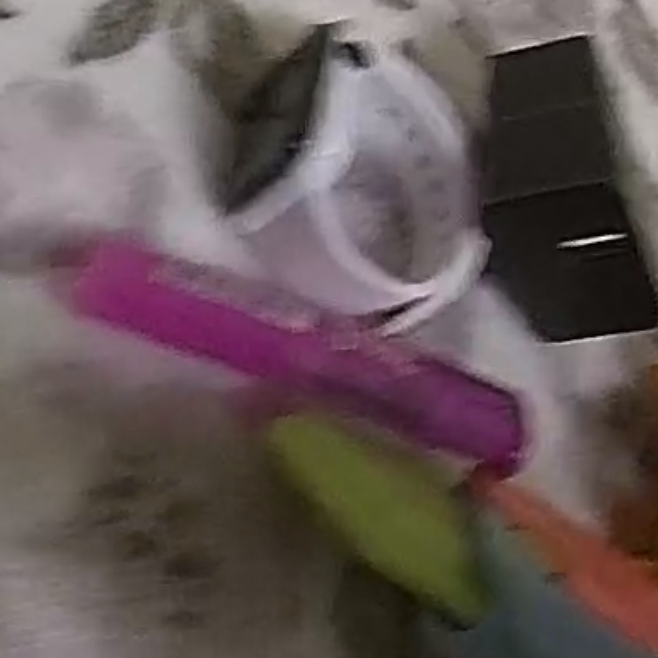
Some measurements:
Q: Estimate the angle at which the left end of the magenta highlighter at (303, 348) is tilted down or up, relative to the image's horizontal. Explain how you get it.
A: Ends: left (73, 263); right (528, 445)
Result: up by 22 degrees
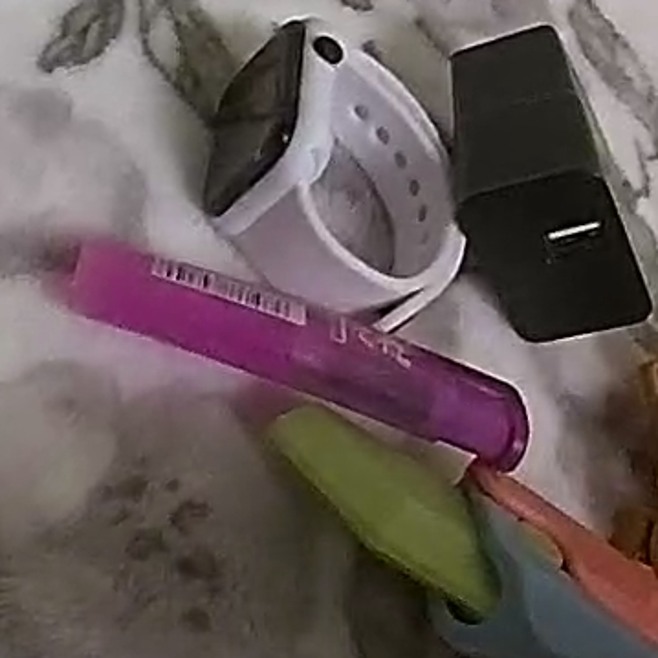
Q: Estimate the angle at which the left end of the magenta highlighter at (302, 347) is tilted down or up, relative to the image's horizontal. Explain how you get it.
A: Ends: left (70, 268); right (527, 439)
Result: up by 20 degrees
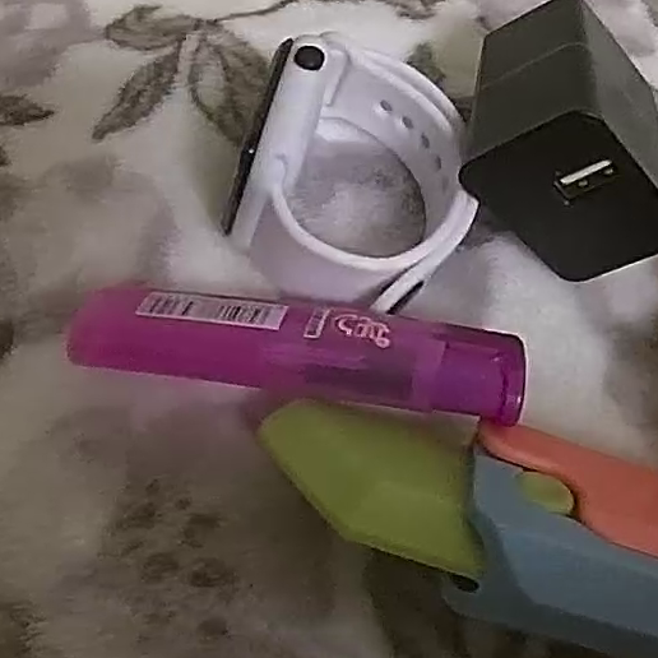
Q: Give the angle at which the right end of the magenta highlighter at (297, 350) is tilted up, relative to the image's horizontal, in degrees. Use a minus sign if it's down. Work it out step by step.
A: Ends: right (526, 392); left (68, 319)
Result: -9
